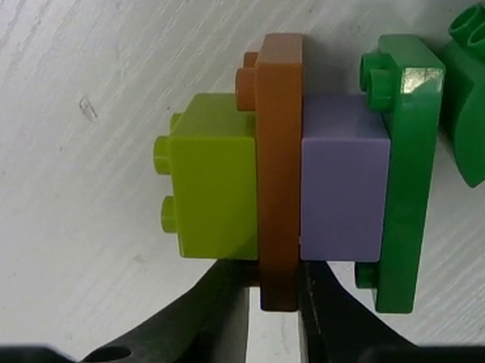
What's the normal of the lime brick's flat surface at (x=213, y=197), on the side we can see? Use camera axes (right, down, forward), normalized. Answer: [-0.15, 0.42, -0.90]
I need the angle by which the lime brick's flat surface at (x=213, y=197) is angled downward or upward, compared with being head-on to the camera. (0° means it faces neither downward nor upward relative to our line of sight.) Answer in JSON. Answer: {"direction": "down", "degrees": 27}
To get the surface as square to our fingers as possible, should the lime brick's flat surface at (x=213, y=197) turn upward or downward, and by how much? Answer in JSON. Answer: {"turn": "down", "degrees": 25}
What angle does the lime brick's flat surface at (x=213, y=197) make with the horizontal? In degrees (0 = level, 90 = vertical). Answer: 2 degrees.
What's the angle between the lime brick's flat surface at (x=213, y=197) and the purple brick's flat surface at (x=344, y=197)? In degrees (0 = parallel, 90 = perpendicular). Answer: 2 degrees.
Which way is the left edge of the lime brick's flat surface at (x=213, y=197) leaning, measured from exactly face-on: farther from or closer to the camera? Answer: Farther.
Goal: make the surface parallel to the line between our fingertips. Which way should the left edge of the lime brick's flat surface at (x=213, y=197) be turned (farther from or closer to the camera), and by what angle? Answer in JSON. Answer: {"turn": "closer", "degrees": 3}
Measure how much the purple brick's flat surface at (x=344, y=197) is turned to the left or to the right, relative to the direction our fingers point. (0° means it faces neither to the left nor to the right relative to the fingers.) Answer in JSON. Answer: {"direction": "left", "degrees": 1}
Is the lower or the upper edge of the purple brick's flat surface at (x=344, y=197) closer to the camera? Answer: Upper.
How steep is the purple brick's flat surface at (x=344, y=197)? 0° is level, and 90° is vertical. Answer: 1 degree.
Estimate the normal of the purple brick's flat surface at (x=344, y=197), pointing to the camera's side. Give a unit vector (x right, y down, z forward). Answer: [-0.11, 0.42, -0.90]
